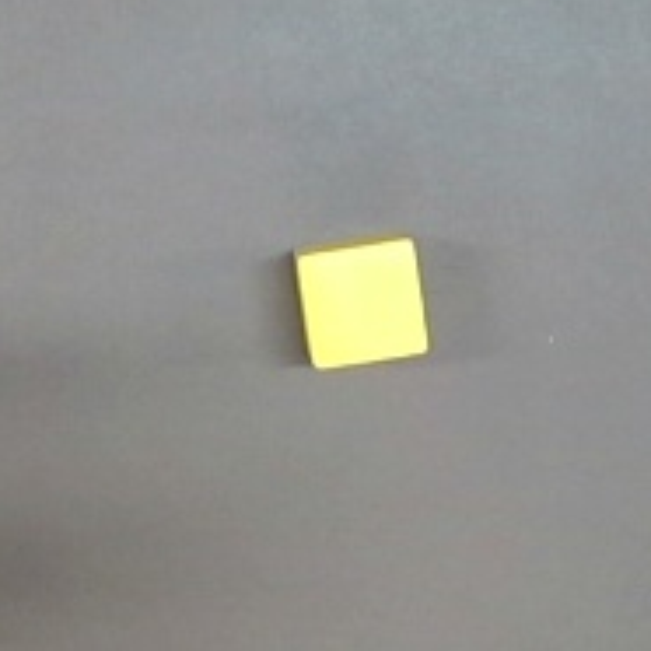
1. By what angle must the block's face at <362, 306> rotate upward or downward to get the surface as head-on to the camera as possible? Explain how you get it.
Normal (right, down, forward): (0.03, 0.10, -0.99)
Result: Turn it 5 deg upward.
